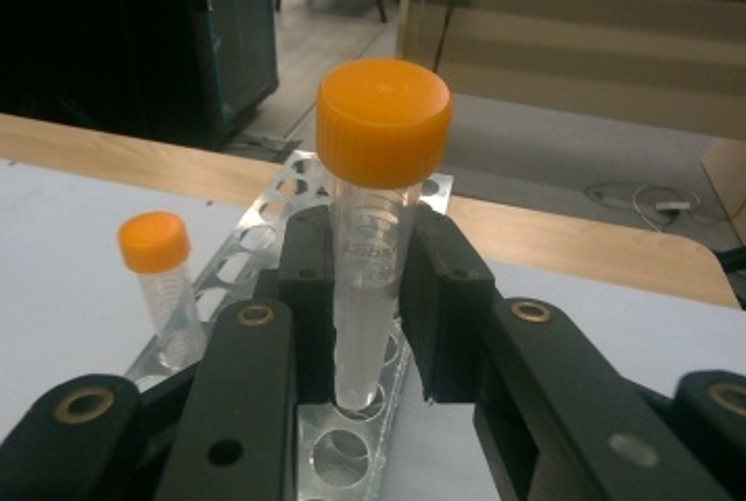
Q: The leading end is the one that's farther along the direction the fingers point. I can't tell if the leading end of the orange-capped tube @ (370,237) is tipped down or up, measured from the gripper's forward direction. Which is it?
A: Down
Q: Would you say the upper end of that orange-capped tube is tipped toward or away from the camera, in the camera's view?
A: Toward
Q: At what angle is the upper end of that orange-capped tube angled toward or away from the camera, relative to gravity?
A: 8 degrees toward
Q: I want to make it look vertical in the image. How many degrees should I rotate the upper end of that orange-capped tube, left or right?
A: Turn it 5 degrees left
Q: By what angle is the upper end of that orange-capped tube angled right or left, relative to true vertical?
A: 0 degrees
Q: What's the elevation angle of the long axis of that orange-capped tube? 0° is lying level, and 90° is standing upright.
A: 82 degrees
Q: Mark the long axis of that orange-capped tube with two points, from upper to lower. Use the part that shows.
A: (387,59) and (354,410)
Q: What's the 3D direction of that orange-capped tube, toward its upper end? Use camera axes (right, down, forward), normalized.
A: [0.07, -0.64, -0.76]
